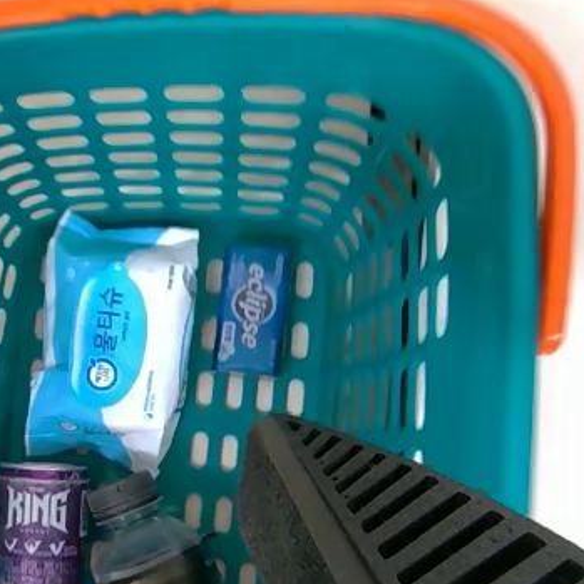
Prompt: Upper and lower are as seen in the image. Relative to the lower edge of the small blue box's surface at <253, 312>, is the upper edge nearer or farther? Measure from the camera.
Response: farther

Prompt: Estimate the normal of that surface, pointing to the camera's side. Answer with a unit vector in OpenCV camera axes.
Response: (0.10, -0.23, -0.97)

